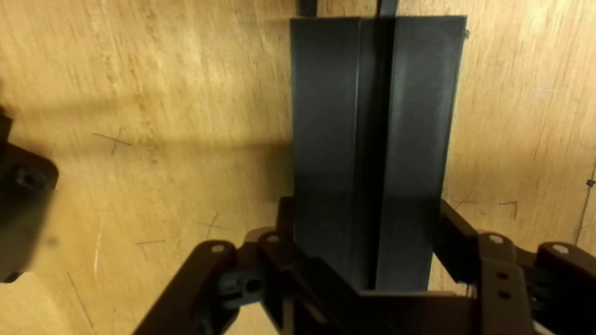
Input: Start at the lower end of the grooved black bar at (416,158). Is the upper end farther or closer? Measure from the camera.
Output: closer
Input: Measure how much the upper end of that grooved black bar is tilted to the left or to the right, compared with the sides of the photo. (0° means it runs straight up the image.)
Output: to the right by 7 degrees
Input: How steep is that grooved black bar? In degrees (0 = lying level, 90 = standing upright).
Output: 2 degrees
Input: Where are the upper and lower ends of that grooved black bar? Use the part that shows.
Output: (433,16) and (401,294)
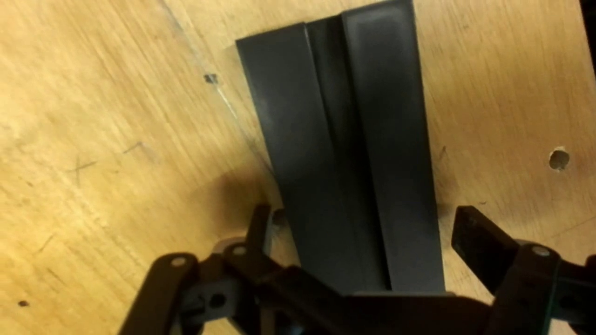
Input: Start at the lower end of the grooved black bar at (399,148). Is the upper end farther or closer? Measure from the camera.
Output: closer
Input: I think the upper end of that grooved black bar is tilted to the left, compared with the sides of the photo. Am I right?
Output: yes
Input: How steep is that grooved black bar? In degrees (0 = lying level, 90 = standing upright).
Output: 0 degrees
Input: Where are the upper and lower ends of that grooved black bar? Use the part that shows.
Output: (377,3) and (422,291)
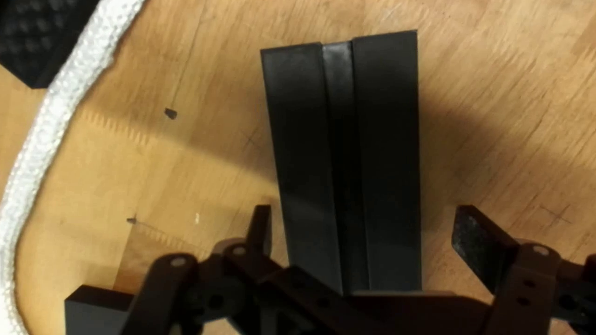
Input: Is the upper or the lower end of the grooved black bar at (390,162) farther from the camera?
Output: the lower end
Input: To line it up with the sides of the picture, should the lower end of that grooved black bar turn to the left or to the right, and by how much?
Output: turn it to the left by 3 degrees
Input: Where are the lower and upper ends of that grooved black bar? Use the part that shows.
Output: (398,290) and (382,34)
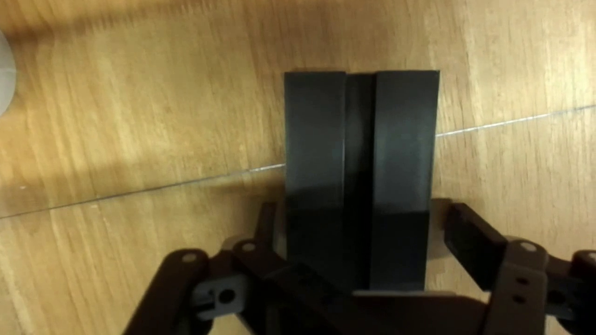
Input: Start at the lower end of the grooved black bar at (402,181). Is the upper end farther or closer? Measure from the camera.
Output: closer
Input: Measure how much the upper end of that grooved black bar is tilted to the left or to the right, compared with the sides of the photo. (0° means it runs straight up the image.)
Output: to the right by 4 degrees
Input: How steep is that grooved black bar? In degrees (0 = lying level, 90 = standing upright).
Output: 1 degree
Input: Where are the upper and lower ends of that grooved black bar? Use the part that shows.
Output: (410,71) and (393,293)
